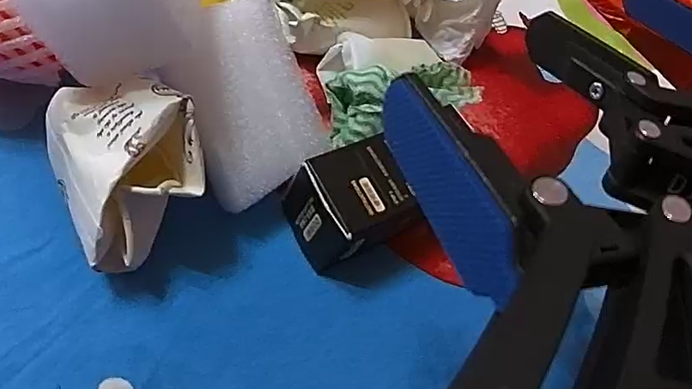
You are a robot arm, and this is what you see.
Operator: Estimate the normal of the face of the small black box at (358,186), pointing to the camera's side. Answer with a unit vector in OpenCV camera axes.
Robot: (0.30, -0.47, -0.83)
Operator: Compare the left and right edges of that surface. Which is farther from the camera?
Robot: Right.
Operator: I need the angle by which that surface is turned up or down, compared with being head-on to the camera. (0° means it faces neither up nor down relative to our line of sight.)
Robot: Up by 31 degrees.
